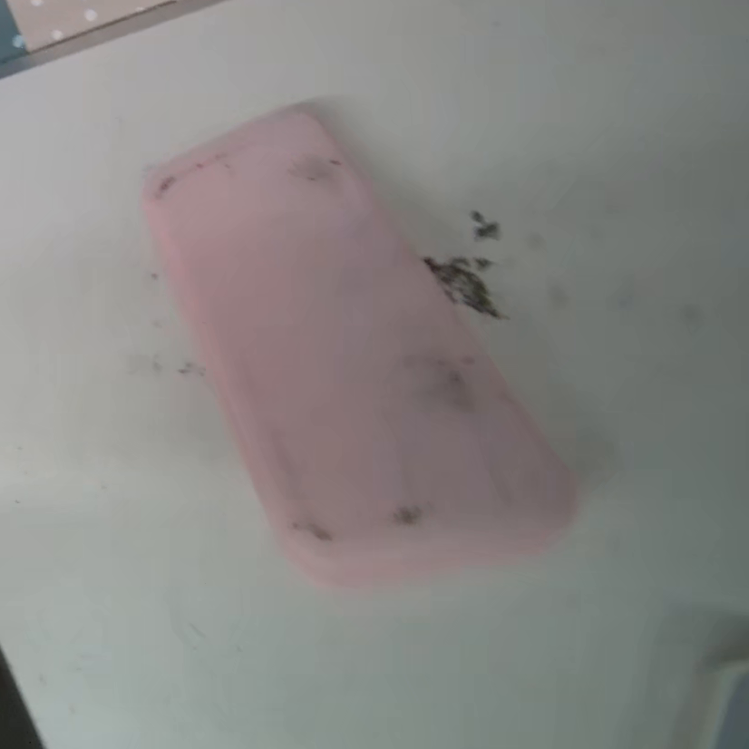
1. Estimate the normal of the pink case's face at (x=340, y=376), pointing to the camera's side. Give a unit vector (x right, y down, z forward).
x=0.01, y=-0.38, z=-0.93
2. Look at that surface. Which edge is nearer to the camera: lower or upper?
lower
